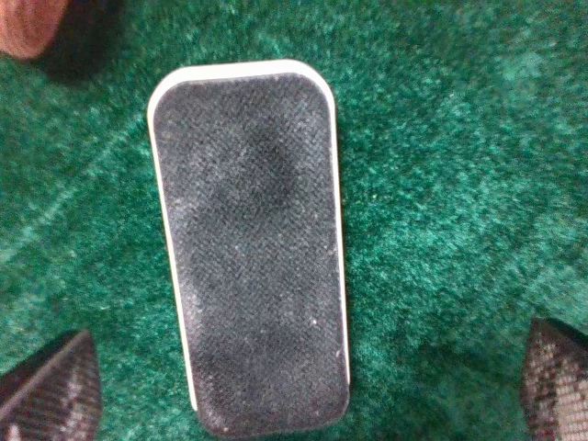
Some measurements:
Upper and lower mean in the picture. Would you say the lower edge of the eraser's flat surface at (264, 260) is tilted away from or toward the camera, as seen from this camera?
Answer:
Away from the camera.
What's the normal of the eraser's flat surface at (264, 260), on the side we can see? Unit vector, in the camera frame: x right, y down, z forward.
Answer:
(0.10, 0.28, -0.96)
